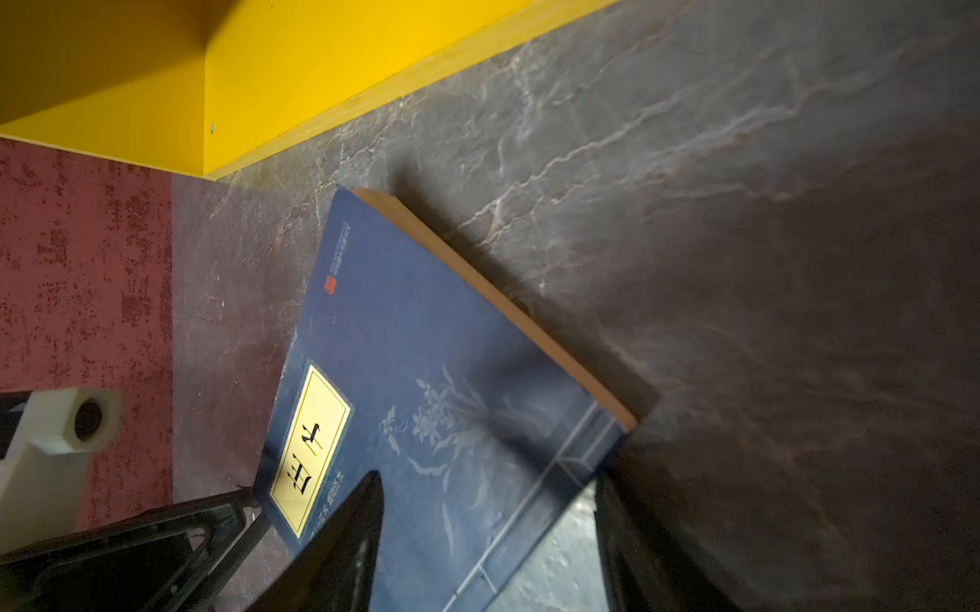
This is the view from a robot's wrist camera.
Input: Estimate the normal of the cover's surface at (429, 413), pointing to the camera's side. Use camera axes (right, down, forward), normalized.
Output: x=-0.53, y=0.08, z=-0.85
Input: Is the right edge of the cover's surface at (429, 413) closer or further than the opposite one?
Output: closer
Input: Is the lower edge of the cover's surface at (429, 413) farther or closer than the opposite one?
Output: farther
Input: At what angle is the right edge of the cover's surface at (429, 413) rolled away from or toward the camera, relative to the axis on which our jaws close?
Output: toward the camera by 33 degrees
